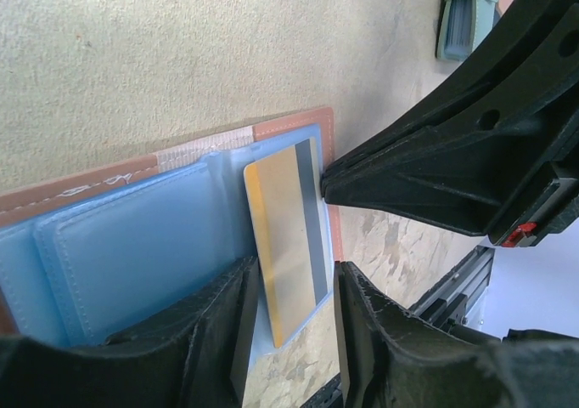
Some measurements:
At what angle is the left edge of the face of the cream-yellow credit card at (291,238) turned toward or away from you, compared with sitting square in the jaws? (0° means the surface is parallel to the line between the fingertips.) 55 degrees toward
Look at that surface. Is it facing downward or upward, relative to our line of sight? down
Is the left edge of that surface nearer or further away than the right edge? nearer
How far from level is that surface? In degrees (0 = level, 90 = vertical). 4 degrees
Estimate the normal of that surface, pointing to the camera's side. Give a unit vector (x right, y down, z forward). x=0.79, y=0.12, z=-0.60
